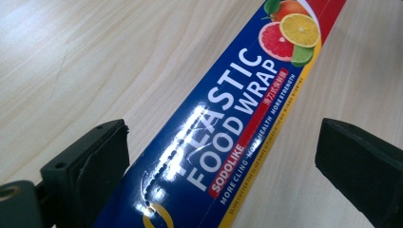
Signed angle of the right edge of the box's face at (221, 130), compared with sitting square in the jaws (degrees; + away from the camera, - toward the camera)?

5

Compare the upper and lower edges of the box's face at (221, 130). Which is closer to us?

Lower.

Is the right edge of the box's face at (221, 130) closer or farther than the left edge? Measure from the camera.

Farther.

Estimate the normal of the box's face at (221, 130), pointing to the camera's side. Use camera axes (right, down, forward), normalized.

x=0.09, y=-0.35, z=-0.93

